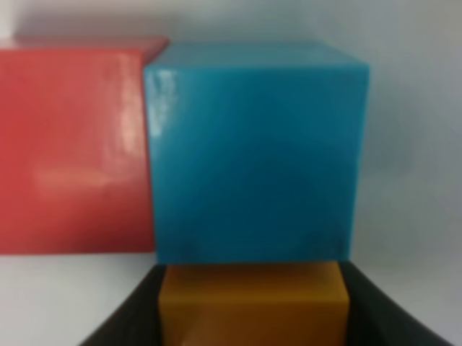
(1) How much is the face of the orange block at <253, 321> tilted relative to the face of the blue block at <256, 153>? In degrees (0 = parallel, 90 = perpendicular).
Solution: 4°
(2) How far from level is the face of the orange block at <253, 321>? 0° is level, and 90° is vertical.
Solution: 3°
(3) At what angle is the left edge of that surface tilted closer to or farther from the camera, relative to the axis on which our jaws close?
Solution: Farther from the camera by 2°
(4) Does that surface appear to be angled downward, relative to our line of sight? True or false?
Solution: True
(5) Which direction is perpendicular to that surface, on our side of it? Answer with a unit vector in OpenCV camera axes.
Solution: (-0.01, 0.37, -0.93)
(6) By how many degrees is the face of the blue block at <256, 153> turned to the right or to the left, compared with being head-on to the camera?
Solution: To the right by 3°
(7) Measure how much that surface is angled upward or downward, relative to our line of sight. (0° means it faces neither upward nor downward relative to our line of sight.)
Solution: Downward by 15°
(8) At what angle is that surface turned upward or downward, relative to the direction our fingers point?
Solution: Upward by 5°
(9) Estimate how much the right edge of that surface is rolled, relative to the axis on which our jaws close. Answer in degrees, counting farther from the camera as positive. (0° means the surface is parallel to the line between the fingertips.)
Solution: -2
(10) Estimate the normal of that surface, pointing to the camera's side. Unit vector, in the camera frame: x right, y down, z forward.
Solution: (0.00, 0.31, -0.95)
